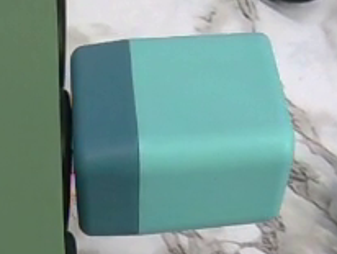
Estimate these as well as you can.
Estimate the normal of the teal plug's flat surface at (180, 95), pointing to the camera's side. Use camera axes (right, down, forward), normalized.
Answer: [0.10, -0.66, -0.75]
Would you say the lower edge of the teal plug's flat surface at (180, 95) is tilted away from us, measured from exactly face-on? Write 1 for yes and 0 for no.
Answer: 0
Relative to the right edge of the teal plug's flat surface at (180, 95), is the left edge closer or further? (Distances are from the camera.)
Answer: closer
